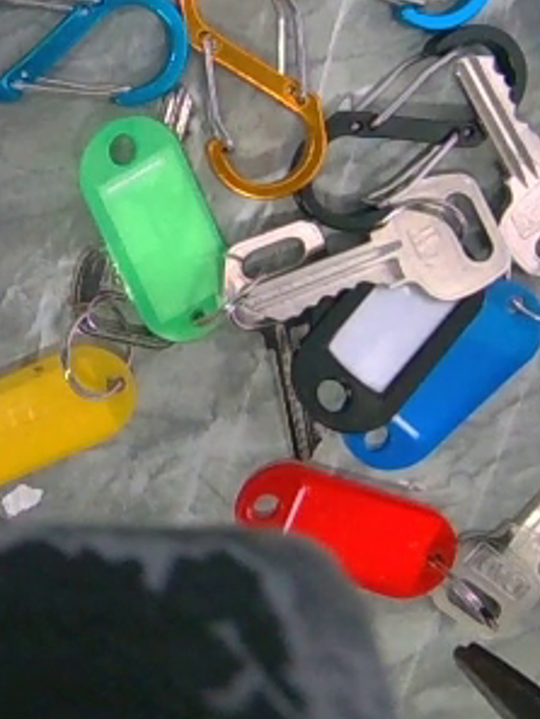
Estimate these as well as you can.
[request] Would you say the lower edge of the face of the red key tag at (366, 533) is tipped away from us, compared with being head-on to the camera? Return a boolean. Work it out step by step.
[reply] Normal (right, down, forward): (0.39, 0.25, -0.89)
Result: true
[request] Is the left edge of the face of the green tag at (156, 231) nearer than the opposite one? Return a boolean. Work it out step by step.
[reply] Normal (right, down, forward): (0.51, 0.27, -0.82)
Result: true
